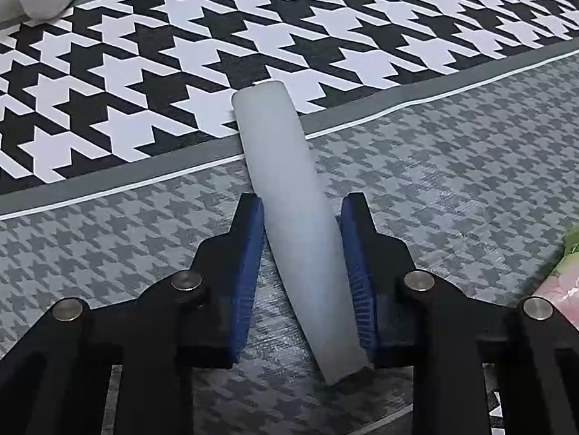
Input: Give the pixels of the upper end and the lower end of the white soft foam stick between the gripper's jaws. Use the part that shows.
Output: (258, 83) and (348, 379)
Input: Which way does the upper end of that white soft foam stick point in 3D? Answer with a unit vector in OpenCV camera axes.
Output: [-0.26, -0.91, 0.32]
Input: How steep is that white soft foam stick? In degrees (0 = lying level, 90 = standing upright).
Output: 3°
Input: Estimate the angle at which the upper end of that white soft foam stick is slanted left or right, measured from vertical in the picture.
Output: 17° left
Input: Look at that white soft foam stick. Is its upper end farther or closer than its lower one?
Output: farther
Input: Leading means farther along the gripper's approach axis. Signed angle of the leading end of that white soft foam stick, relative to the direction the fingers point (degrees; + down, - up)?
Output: -39
